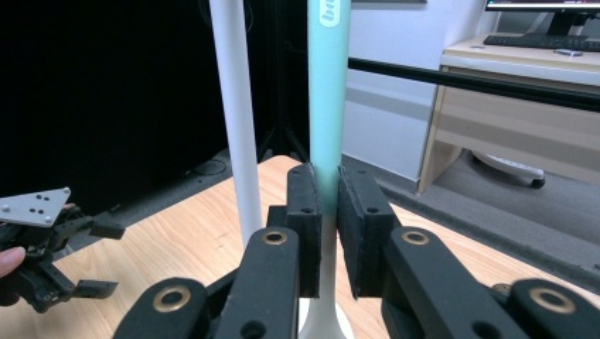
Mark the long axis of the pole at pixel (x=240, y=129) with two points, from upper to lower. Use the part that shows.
(x=226, y=0) and (x=253, y=245)
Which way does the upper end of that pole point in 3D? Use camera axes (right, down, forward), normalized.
[0.00, -0.84, -0.53]
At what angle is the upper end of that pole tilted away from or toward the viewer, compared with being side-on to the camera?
28° toward the viewer
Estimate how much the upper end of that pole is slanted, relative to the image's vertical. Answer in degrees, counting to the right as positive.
-6
